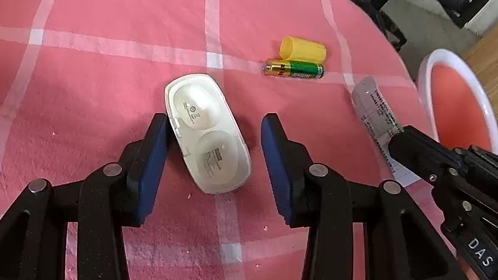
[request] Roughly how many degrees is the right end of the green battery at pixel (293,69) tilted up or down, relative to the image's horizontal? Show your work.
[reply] Ends: right (324,71); left (263,67)
Result: down by 4°
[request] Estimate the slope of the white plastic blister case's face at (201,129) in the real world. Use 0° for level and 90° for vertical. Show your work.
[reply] Normal (right, down, forward): [0.29, -0.21, -0.93]
Up: [0.38, -0.31, -0.87]
Result: 9°
